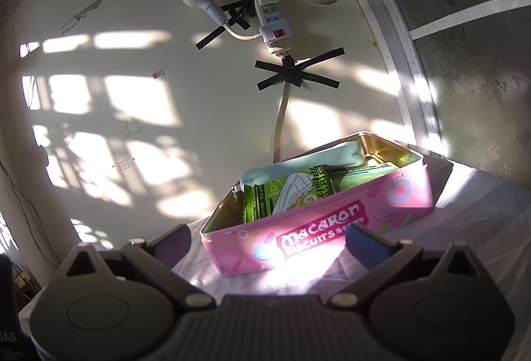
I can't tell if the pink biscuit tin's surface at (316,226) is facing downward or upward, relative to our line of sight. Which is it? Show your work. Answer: Normal (right, down, forward): (-0.12, 0.30, -0.95)
Result: downward
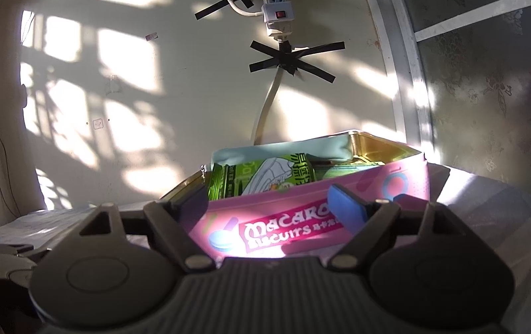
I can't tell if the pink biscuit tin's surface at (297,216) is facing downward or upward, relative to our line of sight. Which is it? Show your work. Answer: Normal (right, down, forward): (-0.07, 0.23, -0.97)
Result: downward
